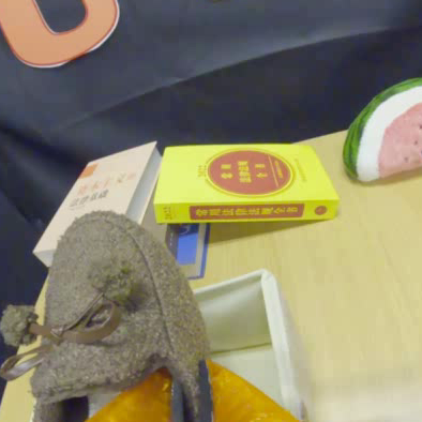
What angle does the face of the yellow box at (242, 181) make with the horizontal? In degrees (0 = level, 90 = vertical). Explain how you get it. Normal (right, down, forward): (-0.03, -0.72, -0.69)
Up: (-0.35, -0.74, -0.58)
Result: 20°
